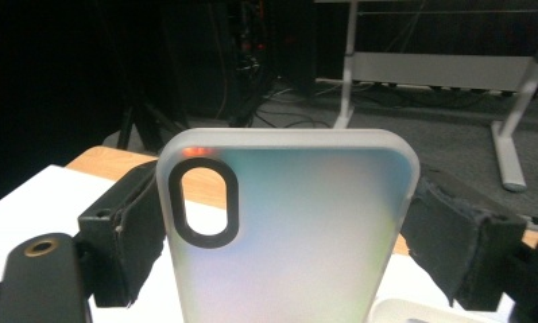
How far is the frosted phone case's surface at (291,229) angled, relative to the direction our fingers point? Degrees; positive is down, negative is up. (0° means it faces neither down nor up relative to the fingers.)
8

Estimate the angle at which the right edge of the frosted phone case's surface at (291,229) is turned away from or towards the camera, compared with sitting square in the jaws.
away by 1°

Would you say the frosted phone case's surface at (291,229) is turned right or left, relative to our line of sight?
right

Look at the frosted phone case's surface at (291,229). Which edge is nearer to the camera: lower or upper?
upper

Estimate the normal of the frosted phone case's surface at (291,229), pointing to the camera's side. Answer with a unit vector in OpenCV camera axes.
(0.07, 0.44, -0.90)

